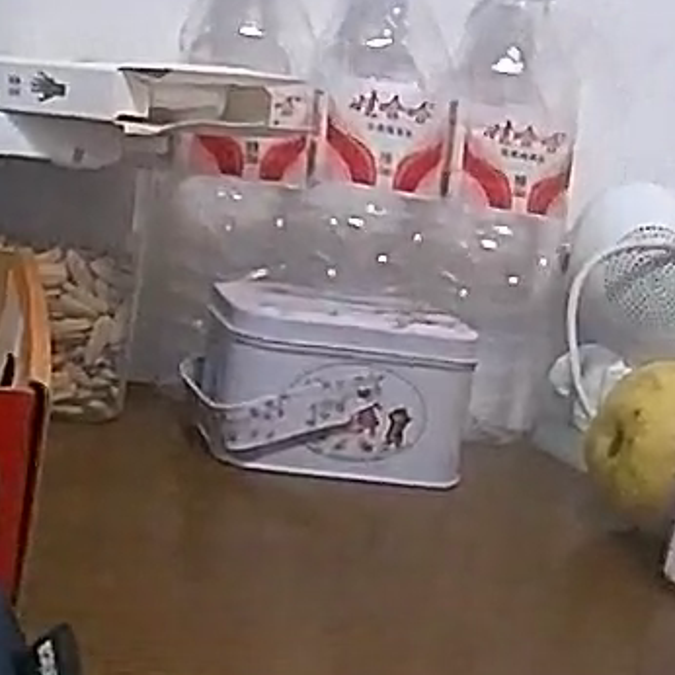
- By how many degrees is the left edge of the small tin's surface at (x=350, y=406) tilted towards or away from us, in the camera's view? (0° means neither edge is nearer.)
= towards by 17°
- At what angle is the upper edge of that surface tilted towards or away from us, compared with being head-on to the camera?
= towards by 11°
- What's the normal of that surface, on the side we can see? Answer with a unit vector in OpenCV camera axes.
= x=0.29, y=0.14, z=-0.95
